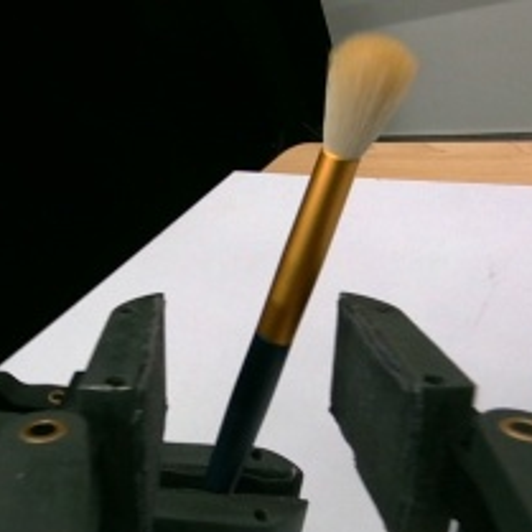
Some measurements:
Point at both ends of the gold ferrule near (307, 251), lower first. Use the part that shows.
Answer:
(271, 342) and (344, 154)
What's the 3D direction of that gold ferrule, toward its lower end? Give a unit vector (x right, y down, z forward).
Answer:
[-0.30, 0.86, 0.41]
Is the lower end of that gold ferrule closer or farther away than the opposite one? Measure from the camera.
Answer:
Farther away.
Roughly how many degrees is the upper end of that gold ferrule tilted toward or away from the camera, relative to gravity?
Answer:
2 degrees away from the camera.
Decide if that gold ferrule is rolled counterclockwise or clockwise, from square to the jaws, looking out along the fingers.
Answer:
Clockwise.
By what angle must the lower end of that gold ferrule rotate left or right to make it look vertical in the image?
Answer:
Turn it 21 degrees right.
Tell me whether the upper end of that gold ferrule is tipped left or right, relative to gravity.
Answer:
Right.
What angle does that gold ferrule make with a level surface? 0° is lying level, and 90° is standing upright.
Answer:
51 degrees.
